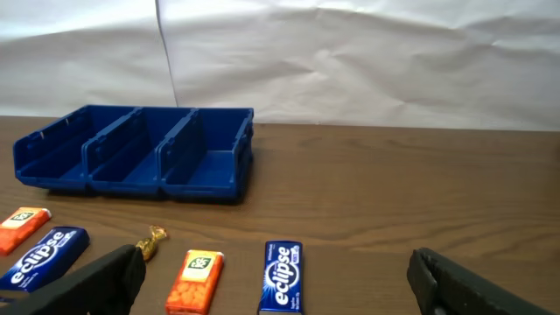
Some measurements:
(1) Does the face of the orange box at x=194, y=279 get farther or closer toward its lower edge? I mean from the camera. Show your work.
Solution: Normal (right, down, forward): [-0.01, -0.86, -0.51]
Result: closer
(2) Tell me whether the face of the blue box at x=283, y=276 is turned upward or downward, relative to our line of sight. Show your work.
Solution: Normal (right, down, forward): [0.01, -0.86, -0.50]
Result: up
